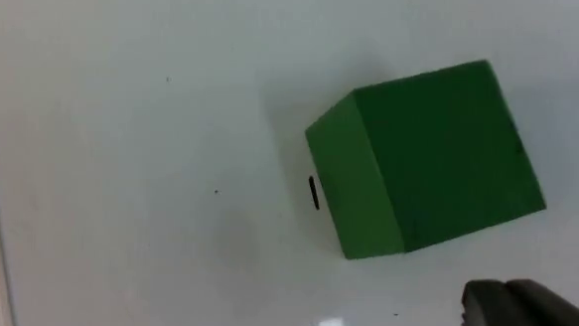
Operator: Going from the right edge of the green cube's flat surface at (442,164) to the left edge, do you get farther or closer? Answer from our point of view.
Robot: Closer
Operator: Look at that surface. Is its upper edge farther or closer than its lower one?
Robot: Farther
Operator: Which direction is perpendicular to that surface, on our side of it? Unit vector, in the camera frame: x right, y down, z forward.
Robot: x=0.23, y=-0.22, z=-0.95
